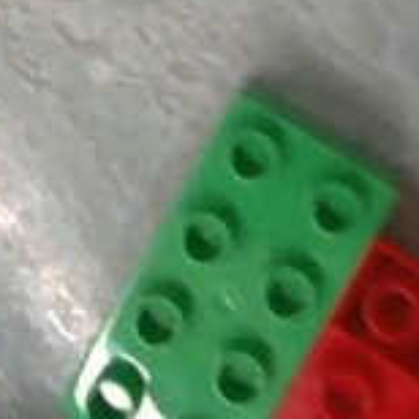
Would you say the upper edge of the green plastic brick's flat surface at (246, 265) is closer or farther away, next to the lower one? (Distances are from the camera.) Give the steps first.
Normal (right, down, forward): x=-0.13, y=0.21, z=-0.97
Result: Closer.
